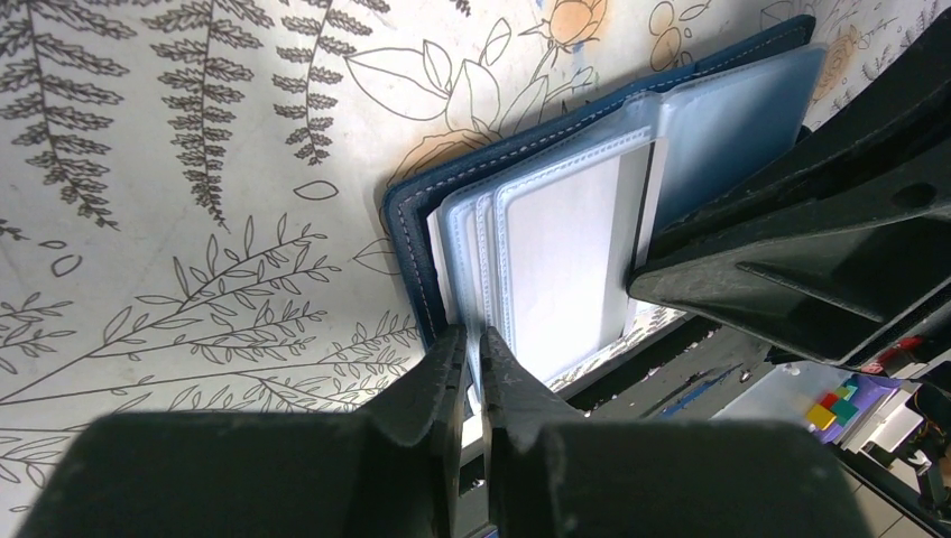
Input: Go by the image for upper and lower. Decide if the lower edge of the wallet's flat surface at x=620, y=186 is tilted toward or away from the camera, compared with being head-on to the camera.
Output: away from the camera
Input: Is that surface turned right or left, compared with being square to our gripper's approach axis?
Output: right
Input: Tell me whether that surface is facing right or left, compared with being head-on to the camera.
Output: right
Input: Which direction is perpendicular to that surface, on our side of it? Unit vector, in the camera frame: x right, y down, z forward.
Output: (0.50, 0.53, -0.68)
